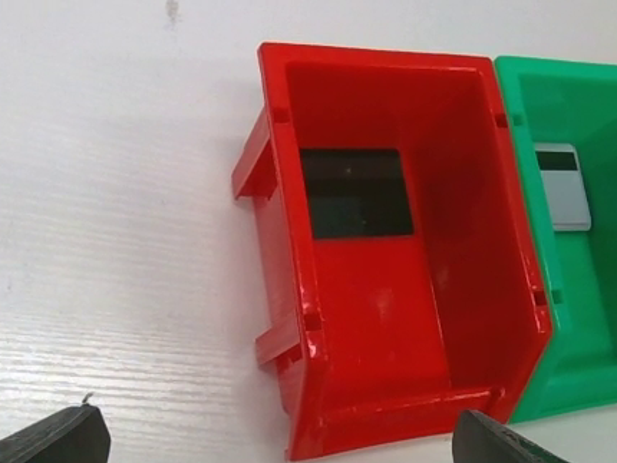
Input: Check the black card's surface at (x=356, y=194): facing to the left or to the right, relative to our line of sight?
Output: Right
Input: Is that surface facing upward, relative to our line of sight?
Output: Yes
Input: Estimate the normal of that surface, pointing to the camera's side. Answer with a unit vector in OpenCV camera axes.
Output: [0.32, -0.32, -0.89]
